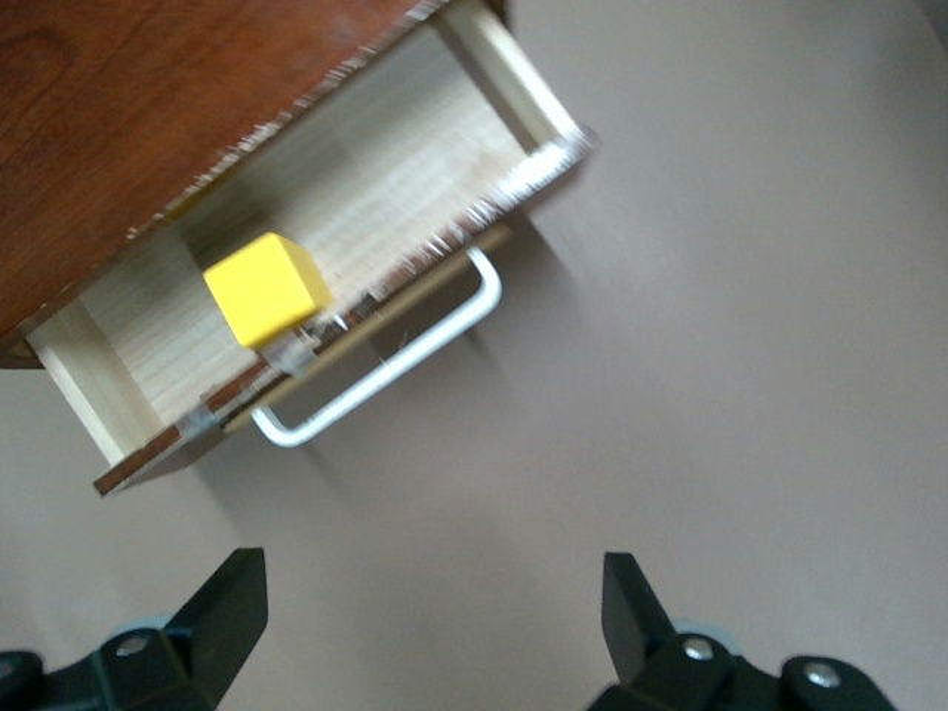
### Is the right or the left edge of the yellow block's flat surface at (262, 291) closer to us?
Right

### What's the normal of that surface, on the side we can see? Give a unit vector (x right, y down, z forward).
(-0.09, 0.01, -1.00)

